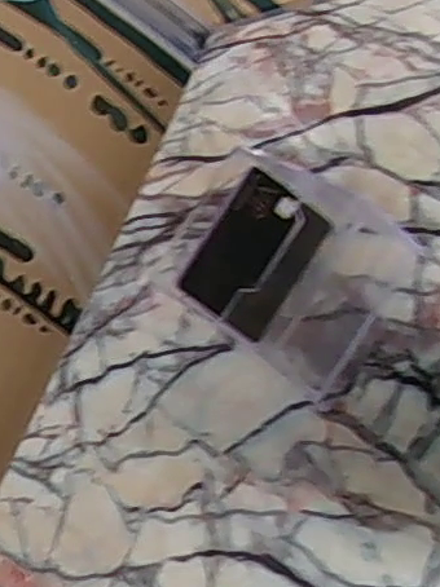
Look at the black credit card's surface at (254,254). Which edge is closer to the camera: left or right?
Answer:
Left.
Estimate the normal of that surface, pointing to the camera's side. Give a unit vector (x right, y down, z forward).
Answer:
[0.17, -0.07, -0.98]
